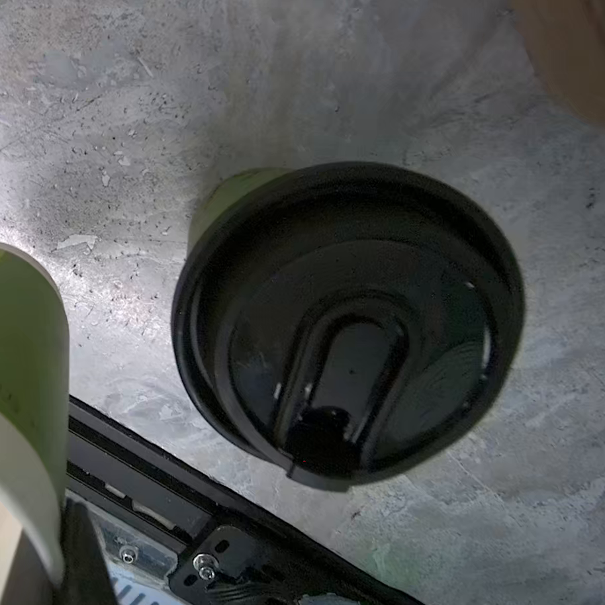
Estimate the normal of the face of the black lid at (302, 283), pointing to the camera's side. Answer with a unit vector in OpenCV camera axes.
(0.32, 0.31, -0.90)

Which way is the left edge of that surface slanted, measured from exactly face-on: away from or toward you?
toward

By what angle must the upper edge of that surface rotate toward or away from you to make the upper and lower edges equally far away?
turn it 17 degrees away from me

